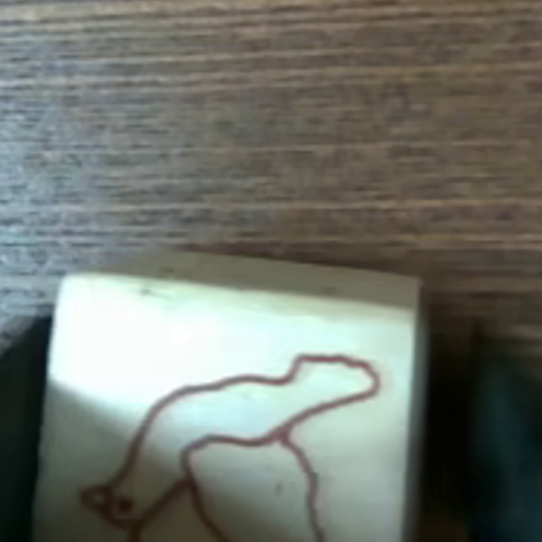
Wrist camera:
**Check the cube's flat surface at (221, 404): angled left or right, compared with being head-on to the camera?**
Left

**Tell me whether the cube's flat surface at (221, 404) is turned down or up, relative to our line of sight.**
Down

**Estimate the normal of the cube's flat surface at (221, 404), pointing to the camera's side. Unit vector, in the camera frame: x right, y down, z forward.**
(-0.15, 0.10, -0.98)

